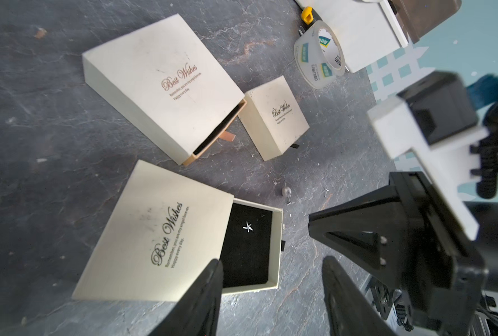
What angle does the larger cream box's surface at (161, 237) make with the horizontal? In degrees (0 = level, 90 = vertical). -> 1 degree
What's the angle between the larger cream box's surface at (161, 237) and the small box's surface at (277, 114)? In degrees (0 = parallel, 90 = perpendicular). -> 1 degree
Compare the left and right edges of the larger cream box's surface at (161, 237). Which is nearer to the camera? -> the left edge
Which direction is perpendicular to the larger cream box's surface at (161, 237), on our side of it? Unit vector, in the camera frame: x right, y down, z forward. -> [0.56, -0.21, -0.80]
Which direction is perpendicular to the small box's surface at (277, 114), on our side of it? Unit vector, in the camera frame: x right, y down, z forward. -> [0.56, -0.20, -0.81]
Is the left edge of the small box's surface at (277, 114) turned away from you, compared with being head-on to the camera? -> no
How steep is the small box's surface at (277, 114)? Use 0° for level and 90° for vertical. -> 0 degrees
